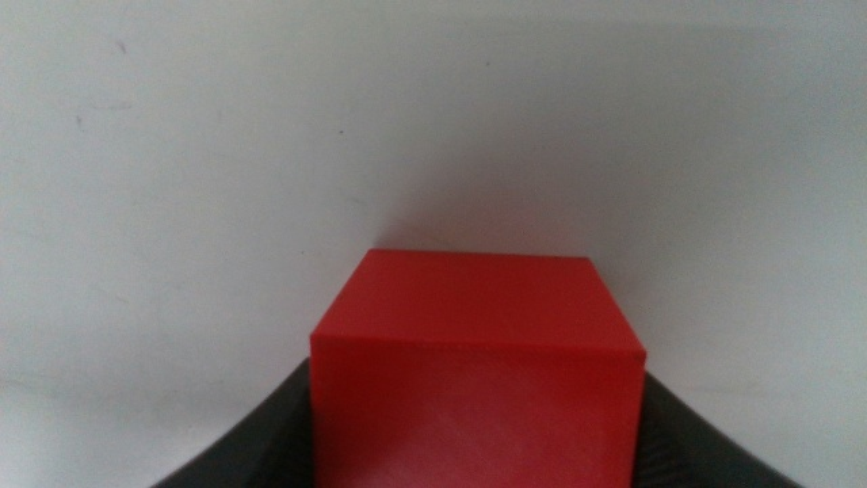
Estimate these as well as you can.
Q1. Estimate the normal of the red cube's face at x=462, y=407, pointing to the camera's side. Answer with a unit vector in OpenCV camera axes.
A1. [-0.05, 0.23, -0.97]

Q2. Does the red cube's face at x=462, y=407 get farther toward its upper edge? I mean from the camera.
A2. no

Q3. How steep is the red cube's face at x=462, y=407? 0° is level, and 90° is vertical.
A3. 1 degree

